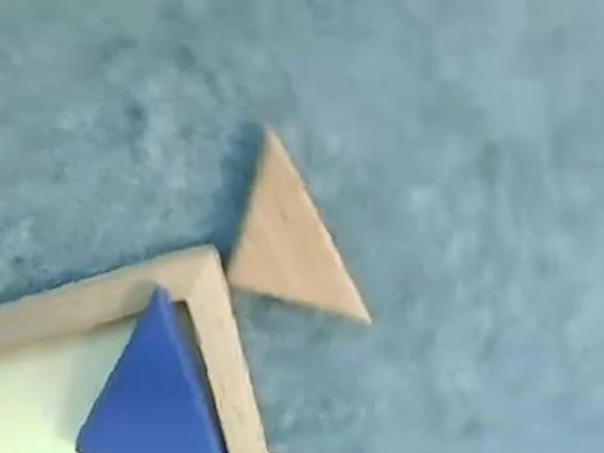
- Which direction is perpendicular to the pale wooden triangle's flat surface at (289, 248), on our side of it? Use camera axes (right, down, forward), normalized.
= x=0.16, y=0.15, z=-0.97
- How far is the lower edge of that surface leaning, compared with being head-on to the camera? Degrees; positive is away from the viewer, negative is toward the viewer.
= 10
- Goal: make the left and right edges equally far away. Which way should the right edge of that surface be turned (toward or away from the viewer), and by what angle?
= Turn it toward the viewer by 9 degrees.
